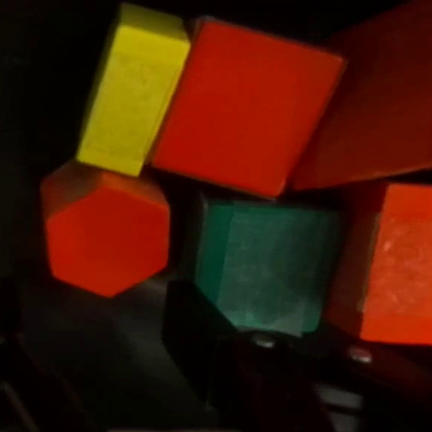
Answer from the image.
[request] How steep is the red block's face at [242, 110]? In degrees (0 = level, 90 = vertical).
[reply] 2°
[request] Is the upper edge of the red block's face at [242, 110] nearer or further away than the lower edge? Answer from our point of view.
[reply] Nearer
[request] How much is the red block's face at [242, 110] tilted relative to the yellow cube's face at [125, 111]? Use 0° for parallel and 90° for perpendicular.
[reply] 4°
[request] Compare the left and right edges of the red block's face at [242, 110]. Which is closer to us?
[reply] Left
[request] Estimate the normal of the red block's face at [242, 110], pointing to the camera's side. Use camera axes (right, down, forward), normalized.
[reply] [0.16, 0.37, -0.91]
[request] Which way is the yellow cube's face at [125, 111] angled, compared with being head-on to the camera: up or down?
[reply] Down
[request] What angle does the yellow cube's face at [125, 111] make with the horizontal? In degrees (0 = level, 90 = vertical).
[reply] 3°
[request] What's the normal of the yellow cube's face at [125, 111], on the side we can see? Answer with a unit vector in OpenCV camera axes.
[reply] [0.19, 0.43, -0.88]
